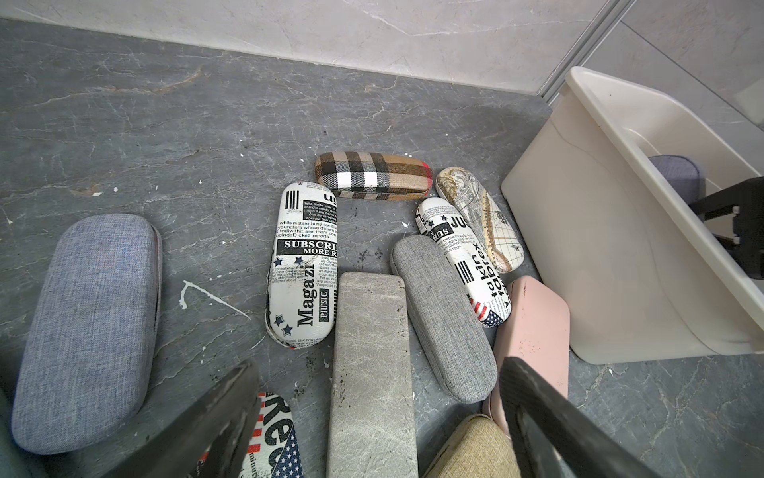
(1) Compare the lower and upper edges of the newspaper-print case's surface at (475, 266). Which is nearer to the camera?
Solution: lower
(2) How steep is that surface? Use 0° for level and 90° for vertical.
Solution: 3 degrees
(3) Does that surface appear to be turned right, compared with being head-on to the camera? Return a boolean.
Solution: true
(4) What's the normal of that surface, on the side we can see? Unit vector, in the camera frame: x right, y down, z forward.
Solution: (0.33, -0.49, -0.81)
